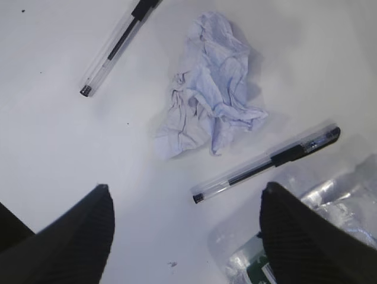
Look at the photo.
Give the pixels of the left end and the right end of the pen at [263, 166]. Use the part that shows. [193, 198] and [341, 131]
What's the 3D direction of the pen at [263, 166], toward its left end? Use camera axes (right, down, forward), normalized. x=-0.90, y=0.43, z=0.11
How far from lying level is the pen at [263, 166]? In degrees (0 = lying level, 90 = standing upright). 4°
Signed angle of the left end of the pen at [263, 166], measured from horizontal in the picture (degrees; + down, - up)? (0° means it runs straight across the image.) 24
